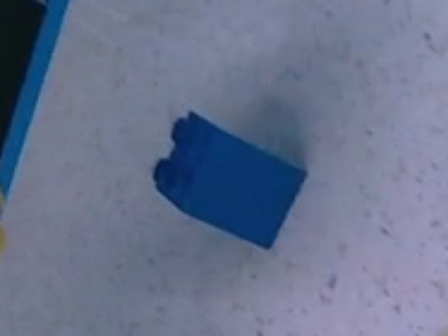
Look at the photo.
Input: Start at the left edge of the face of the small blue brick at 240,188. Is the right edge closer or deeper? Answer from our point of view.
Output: Deeper
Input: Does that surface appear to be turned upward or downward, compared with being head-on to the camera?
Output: Down
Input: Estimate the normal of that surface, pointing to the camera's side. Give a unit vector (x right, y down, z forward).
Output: (0.36, 0.24, -0.90)
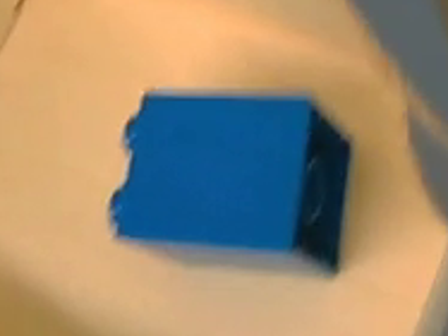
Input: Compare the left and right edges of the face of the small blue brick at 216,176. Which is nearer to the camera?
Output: Right
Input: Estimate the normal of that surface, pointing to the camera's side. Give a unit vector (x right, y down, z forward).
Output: (-0.41, -0.26, -0.88)
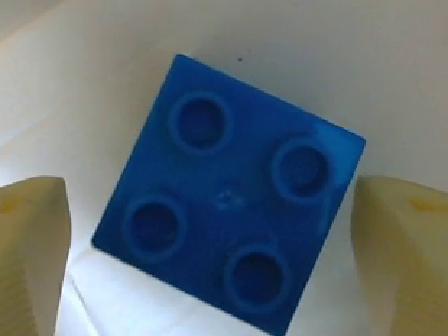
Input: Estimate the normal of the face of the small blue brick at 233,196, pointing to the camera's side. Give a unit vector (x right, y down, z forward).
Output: (0.02, 0.15, -0.99)
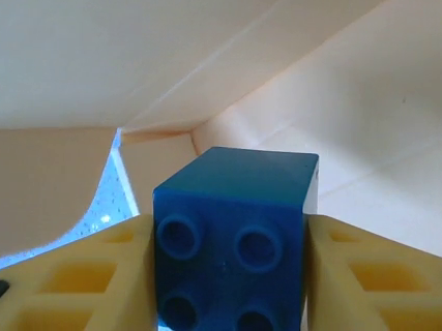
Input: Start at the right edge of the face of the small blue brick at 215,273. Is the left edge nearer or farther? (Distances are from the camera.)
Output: Farther
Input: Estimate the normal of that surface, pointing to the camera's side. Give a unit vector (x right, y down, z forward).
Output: (-0.24, 0.26, -0.94)
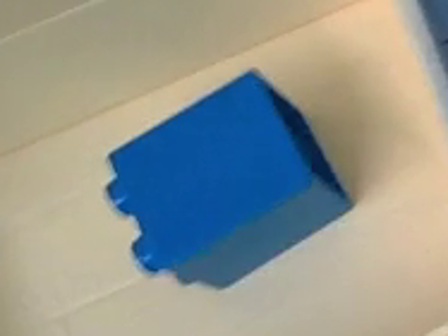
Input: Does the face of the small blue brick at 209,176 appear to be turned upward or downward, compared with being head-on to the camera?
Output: Up
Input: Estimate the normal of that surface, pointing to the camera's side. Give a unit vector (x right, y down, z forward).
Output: (-0.39, -0.24, -0.89)
